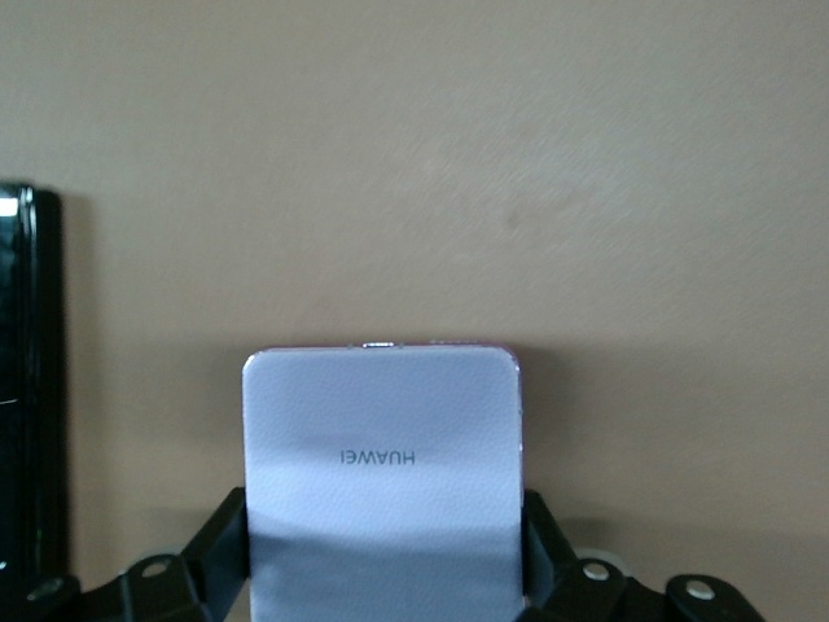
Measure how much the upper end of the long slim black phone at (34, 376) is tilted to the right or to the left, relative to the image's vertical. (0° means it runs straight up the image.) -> 1° left.
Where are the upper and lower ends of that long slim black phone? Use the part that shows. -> (30, 185) and (37, 578)
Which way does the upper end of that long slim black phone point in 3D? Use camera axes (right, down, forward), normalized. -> x=0.03, y=-1.00, z=-0.05
